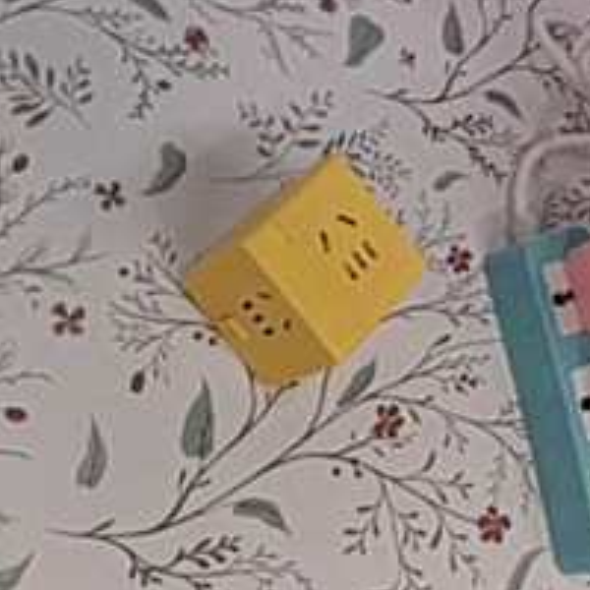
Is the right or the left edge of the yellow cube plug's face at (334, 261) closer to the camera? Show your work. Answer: Normal (right, down, forward): x=0.47, y=-0.23, z=-0.85
Result: left
